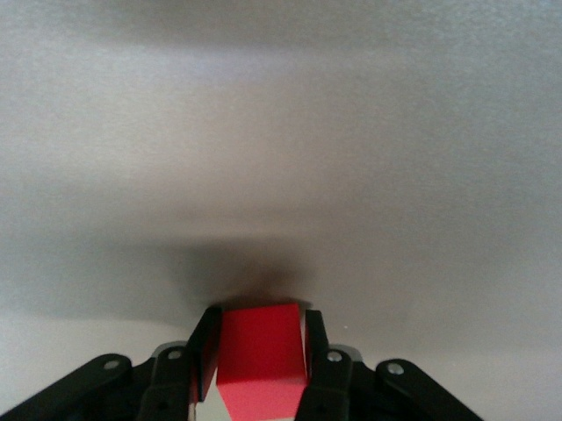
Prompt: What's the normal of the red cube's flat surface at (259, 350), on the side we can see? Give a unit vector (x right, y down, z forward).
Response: x=-0.09, y=-0.77, z=-0.64

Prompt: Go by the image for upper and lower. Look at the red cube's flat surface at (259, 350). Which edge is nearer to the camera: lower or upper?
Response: the lower edge

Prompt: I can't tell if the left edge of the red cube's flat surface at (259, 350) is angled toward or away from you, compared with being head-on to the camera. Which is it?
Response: away from me

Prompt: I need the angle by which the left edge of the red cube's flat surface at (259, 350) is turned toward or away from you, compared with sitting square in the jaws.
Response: away from me by 4 deg

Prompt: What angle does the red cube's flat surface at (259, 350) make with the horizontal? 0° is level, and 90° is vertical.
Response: 85 deg

